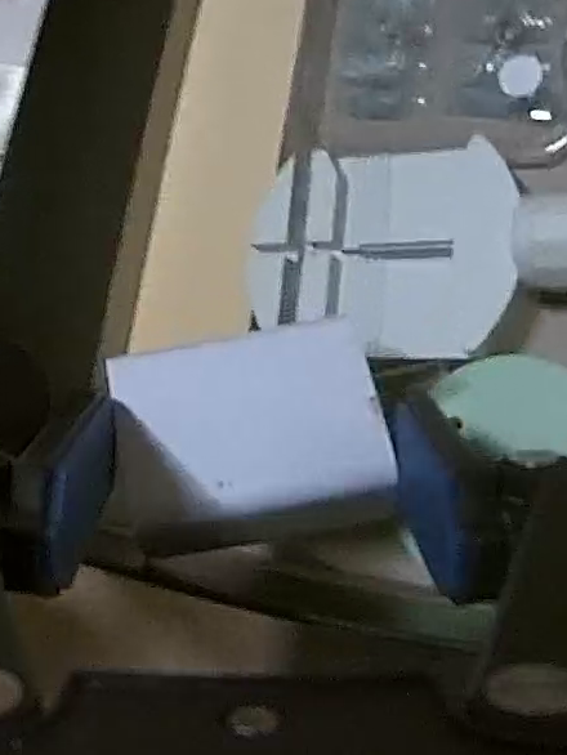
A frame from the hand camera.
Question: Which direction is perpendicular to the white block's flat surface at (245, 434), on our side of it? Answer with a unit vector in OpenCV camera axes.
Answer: x=-0.05, y=-0.26, z=-0.96

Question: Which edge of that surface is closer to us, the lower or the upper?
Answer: lower

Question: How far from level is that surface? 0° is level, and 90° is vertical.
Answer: 25°

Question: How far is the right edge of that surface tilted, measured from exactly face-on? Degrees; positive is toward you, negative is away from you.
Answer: 5

